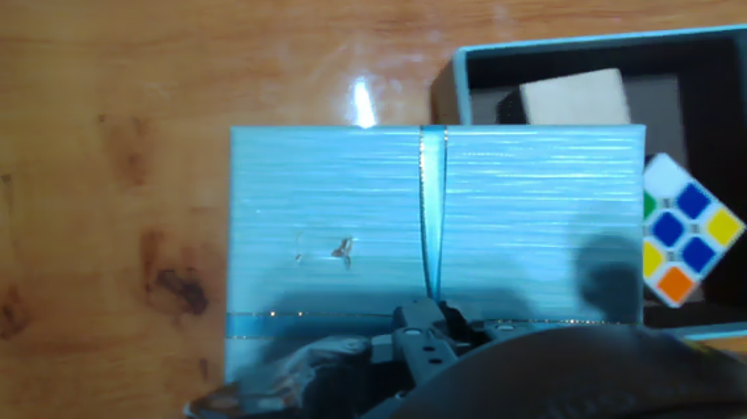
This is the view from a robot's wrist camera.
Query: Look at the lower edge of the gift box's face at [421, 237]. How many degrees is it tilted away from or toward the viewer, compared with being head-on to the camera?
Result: 4° away
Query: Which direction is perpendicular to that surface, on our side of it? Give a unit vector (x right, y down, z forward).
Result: [0.00, 0.02, -1.00]
